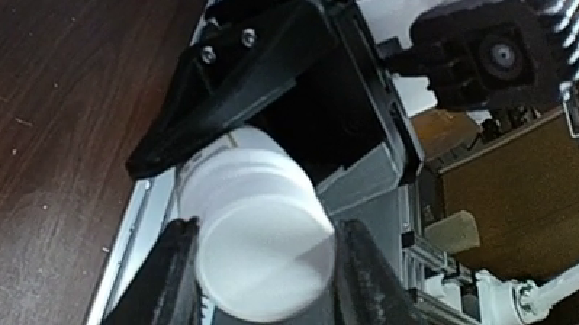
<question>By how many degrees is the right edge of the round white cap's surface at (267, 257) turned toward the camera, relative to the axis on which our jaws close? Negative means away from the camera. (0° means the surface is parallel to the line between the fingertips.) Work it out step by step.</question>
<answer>Normal (right, down, forward): x=0.10, y=0.26, z=-0.96
Line between the fingertips: x=1.00, y=0.00, z=0.05
Result: -3</answer>
